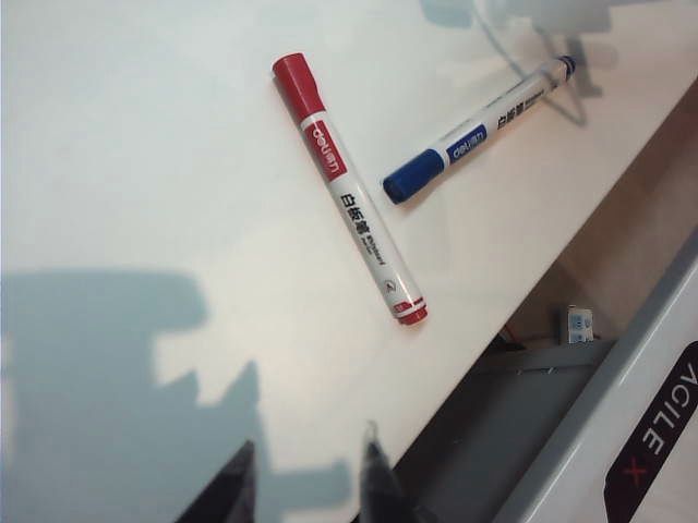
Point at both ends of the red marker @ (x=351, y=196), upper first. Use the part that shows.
(x=281, y=57) and (x=415, y=323)
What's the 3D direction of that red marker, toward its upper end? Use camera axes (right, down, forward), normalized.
[-0.45, -0.89, 0.00]
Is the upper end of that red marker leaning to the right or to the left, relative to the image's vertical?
left
